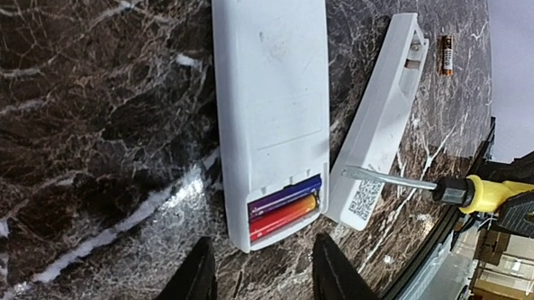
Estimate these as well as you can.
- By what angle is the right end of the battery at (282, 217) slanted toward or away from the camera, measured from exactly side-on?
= Away by 33 degrees.
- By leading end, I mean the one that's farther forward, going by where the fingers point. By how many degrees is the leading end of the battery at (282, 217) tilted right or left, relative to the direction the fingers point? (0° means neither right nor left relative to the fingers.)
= Right by 53 degrees.
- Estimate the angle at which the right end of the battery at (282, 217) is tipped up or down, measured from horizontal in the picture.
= Up by 26 degrees.
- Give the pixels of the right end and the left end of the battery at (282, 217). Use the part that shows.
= (316, 199) and (247, 233)
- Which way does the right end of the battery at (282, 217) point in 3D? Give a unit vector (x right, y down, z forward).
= [0.78, -0.26, 0.57]
